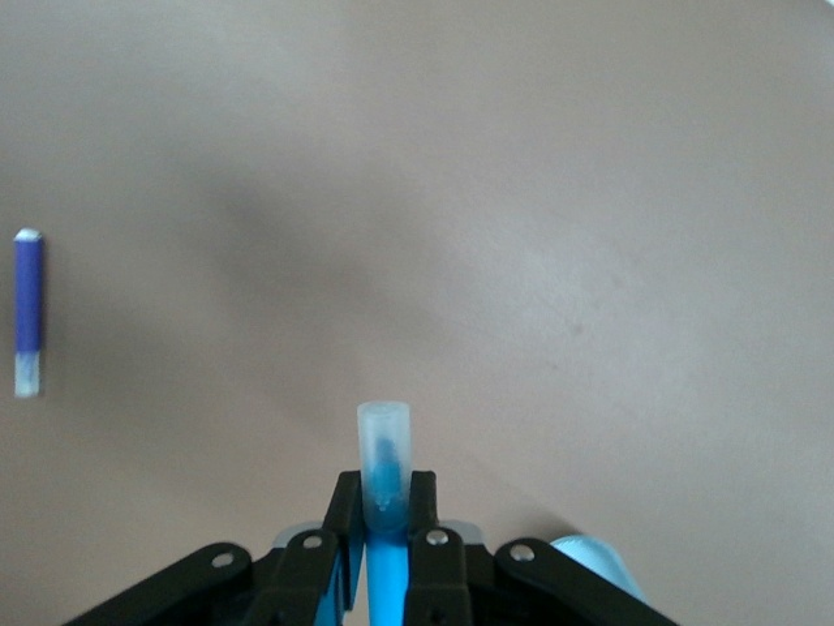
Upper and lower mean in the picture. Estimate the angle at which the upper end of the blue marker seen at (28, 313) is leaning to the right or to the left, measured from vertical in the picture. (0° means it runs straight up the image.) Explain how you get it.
Ends: upper (28, 228); lower (27, 397)
Result: 0°.
